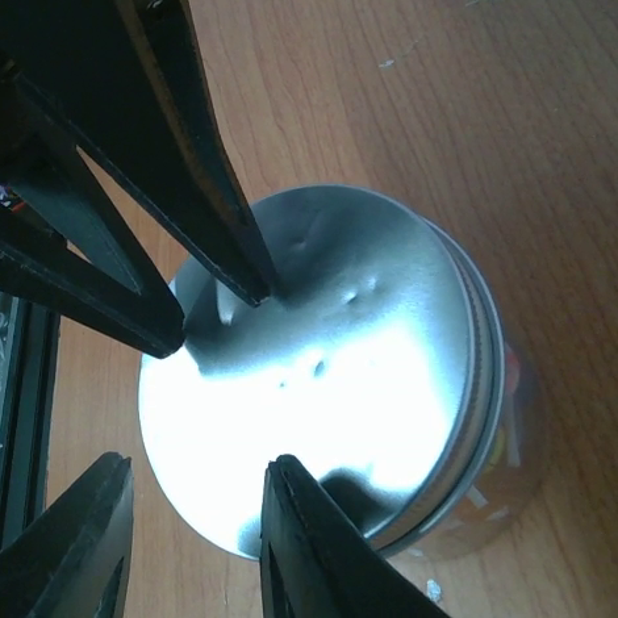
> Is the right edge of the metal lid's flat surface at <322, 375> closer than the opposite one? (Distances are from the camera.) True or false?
True
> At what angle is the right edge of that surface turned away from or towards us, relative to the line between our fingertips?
40 degrees towards
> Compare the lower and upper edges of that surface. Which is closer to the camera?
Lower
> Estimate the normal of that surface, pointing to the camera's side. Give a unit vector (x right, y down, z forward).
[-0.49, -0.30, -0.82]
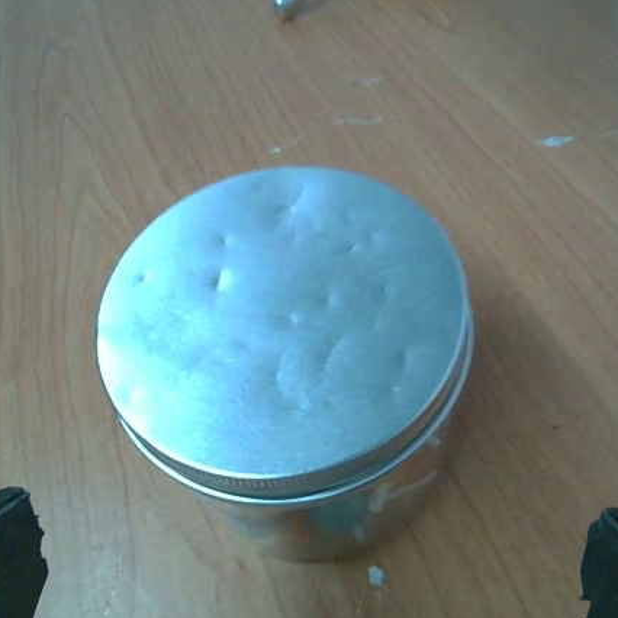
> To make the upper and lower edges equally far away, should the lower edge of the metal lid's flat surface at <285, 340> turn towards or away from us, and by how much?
Turn it 32 degrees away from us
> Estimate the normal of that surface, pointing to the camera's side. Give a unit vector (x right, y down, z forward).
[-0.12, -0.57, -0.82]
